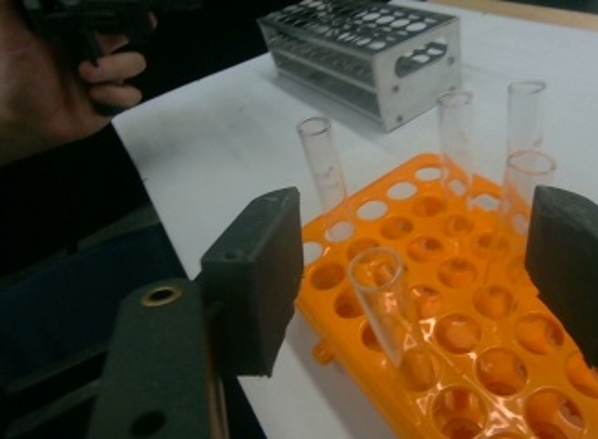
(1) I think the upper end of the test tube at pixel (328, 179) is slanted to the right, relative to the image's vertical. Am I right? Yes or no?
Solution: No.
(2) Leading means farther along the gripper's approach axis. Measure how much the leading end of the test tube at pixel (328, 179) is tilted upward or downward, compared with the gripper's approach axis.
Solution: Down by 61 degrees.
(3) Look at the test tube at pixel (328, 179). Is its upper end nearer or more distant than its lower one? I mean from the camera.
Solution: Nearer.
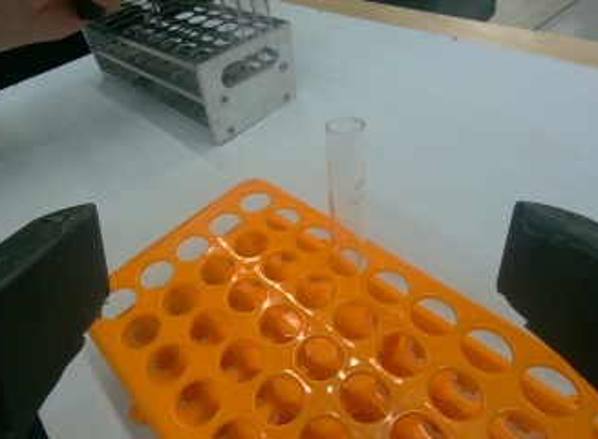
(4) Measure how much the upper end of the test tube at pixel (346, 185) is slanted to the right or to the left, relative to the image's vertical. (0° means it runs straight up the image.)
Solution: Left by 3 degrees.
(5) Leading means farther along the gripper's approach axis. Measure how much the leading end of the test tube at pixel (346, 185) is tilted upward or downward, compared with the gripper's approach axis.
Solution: Down by 68 degrees.
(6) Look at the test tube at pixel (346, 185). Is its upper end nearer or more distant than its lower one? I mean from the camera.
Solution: Nearer.
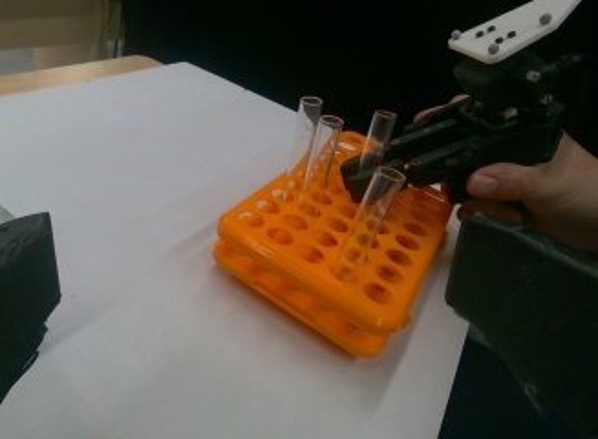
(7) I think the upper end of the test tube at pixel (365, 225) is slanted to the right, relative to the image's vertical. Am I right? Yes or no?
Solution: Yes.
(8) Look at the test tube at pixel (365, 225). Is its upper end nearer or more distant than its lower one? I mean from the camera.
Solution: Nearer.
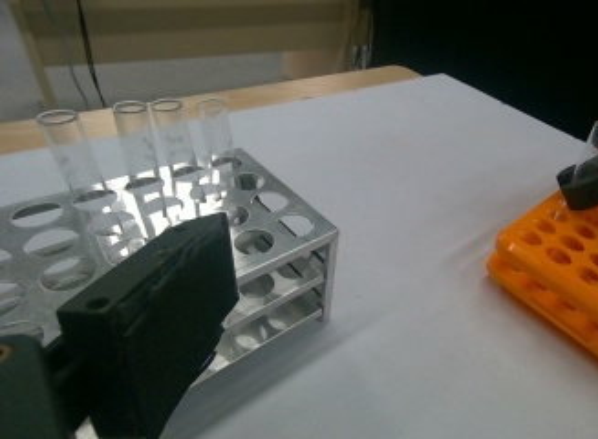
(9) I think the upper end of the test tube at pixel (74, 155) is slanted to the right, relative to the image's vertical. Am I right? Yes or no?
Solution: No.
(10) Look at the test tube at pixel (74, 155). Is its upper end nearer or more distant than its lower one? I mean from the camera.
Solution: Nearer.
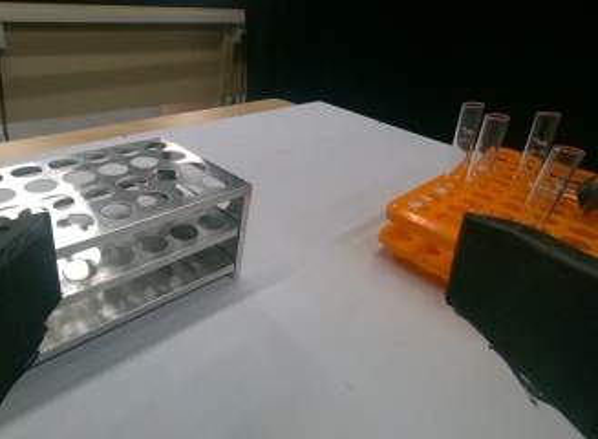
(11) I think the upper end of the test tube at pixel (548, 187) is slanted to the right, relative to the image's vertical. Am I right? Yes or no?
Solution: Yes.
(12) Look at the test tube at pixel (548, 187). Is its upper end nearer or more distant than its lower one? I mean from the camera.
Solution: Nearer.
